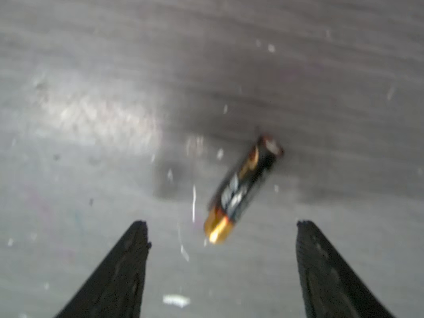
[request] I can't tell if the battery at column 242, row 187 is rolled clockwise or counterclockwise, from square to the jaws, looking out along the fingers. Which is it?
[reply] CW
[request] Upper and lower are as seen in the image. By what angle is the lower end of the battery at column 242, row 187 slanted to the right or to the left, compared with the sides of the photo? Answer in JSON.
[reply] {"direction": "left", "degrees": 34}
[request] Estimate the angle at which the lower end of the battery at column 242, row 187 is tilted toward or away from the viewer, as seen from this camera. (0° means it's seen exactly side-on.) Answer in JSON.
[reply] {"direction": "away", "degrees": 35}
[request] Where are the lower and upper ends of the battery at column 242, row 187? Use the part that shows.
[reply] column 207, row 239 and column 273, row 139
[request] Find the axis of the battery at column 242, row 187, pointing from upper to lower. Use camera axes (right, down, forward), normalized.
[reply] (-0.46, 0.71, 0.54)
